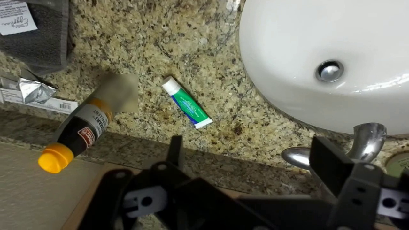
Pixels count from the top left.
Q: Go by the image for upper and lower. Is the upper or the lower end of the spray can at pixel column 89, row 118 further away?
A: the upper end
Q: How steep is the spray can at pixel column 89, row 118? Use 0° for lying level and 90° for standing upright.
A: 89 degrees
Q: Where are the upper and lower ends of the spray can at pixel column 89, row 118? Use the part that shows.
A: column 128, row 74 and column 44, row 170
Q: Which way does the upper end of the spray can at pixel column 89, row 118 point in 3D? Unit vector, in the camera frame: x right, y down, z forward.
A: [0.16, -0.61, 0.78]
